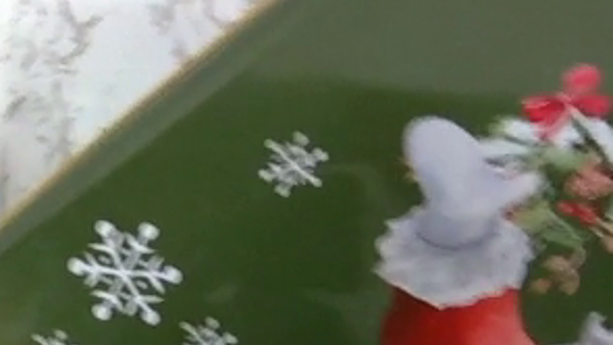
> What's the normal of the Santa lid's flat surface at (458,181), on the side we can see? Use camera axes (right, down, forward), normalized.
[0.03, -0.05, -1.00]
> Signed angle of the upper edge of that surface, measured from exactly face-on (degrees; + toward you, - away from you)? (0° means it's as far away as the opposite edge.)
-1
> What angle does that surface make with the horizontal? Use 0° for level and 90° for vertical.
2°.
